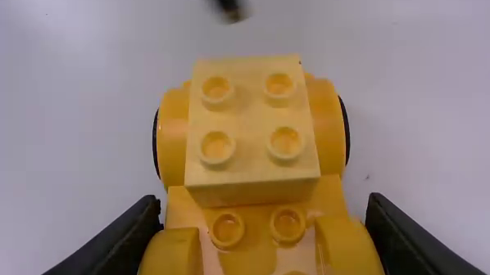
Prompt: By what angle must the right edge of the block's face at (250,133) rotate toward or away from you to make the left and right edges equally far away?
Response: turn it 3 degrees away from me

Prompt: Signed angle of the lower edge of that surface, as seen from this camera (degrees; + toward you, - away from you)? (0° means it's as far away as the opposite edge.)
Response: 20

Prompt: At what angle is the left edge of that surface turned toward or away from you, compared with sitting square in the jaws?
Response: 0 degrees

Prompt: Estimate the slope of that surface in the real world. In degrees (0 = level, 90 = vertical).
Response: 9 degrees

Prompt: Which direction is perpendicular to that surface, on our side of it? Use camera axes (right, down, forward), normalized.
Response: x=-0.07, y=-0.34, z=-0.94

